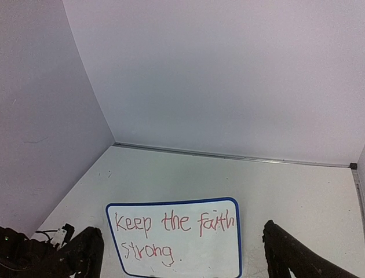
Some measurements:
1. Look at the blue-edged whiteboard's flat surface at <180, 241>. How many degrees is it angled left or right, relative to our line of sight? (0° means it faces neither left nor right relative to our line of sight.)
15° left.
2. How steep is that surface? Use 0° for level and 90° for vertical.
56°.
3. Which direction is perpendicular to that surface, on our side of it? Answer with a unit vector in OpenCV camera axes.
[-0.22, 0.04, -0.98]
